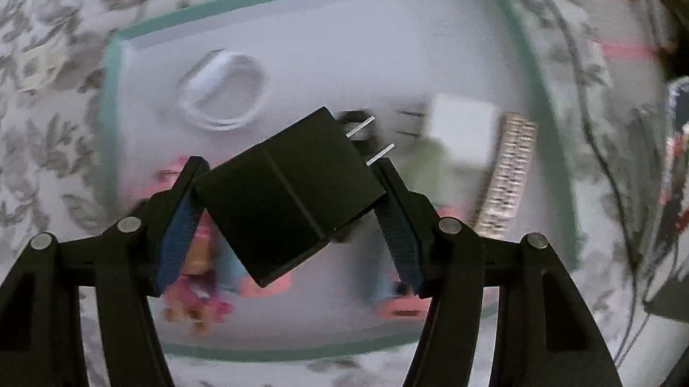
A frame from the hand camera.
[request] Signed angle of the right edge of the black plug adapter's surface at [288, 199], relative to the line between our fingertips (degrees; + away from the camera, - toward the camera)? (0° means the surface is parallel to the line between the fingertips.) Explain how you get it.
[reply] Normal (right, down, forward): [0.15, -0.09, -0.98]
Line between the fingertips: [0.98, -0.03, 0.18]
Result: -2
